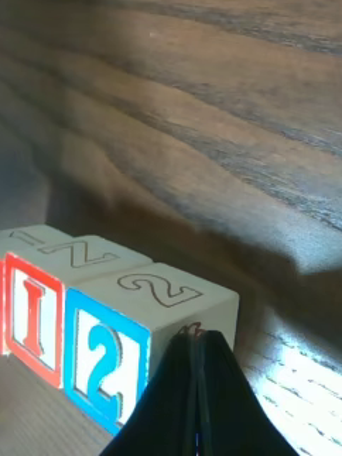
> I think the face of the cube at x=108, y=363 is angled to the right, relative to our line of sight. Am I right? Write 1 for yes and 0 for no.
0
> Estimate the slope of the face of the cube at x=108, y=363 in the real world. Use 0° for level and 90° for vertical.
4 degrees
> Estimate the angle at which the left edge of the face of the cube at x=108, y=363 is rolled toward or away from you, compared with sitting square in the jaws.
Away from me by 41 degrees
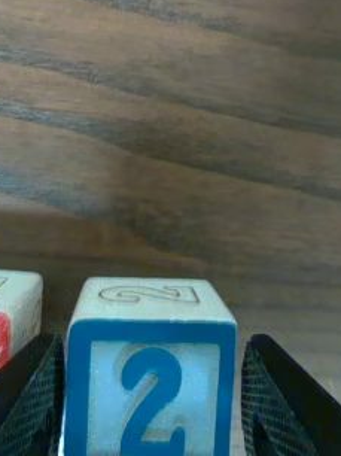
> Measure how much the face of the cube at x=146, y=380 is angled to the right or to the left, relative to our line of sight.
To the right by 3 degrees
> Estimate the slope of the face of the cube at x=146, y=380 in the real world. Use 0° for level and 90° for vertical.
1 degree
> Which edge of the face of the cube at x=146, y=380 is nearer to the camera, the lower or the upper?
The upper edge
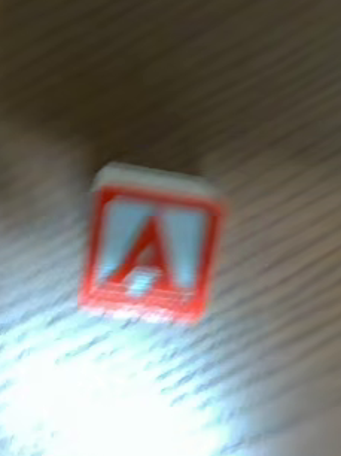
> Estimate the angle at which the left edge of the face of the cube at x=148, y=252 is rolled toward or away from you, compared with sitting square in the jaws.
Toward me by 7 degrees
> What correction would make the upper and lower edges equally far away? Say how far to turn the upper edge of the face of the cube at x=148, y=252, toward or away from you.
Turn it away from me by 18 degrees
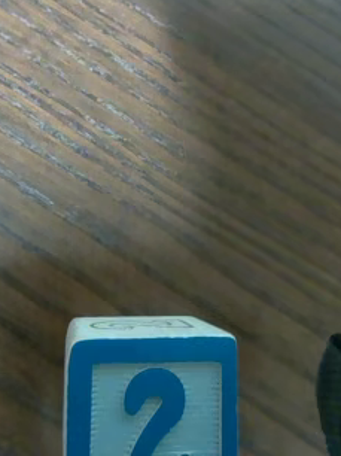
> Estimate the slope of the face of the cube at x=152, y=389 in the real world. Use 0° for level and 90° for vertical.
3 degrees
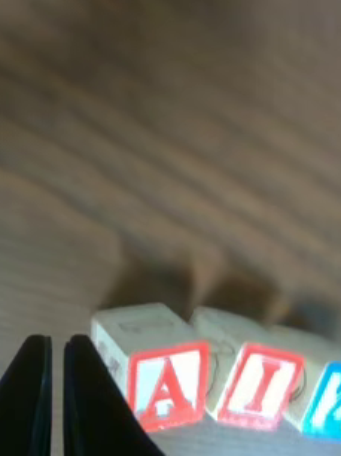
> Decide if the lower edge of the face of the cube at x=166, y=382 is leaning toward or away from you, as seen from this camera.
Away from me
